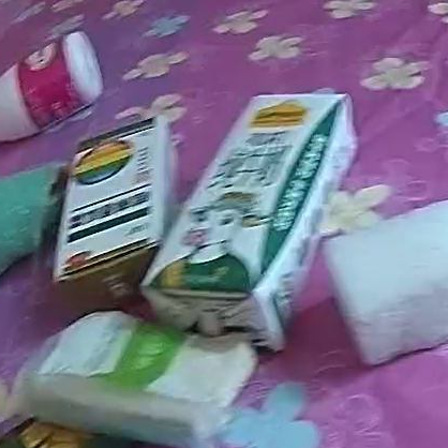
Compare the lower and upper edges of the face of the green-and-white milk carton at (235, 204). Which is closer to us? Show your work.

Normal (right, down, forward): x=-0.31, y=-0.73, z=-0.61
Result: Lower

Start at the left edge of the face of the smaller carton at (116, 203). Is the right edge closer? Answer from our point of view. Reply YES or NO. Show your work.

Normal (right, down, forward): x=-0.25, y=-0.74, z=-0.62
Result: YES

